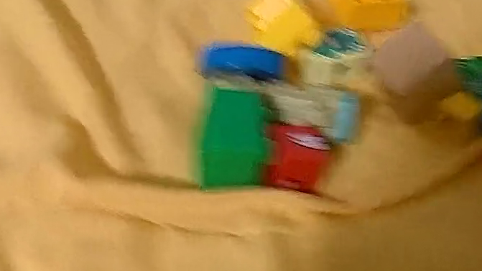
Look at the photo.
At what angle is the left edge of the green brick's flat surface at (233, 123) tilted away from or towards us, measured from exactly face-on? 8 degrees towards.
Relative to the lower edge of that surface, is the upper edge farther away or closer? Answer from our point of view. Farther away.
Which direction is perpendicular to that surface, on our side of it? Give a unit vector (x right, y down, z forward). (0.12, -0.61, -0.79)
